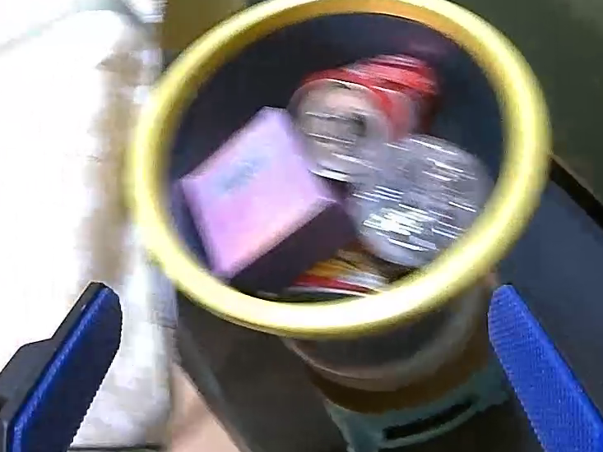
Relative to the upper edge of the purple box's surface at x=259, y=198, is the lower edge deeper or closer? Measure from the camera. closer
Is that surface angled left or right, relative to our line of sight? left
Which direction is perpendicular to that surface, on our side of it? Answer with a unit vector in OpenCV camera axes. (-0.48, -0.22, -0.85)
